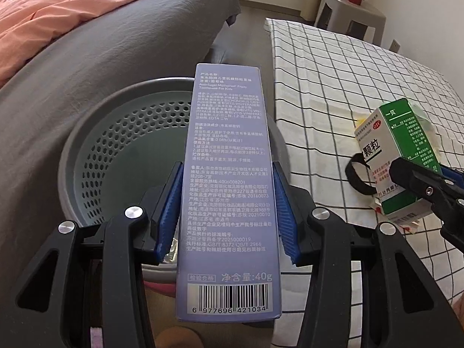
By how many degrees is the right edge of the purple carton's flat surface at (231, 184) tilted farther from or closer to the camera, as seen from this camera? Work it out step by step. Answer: Normal (right, down, forward): x=0.11, y=-0.42, z=-0.90
Result: Farther by 7°.
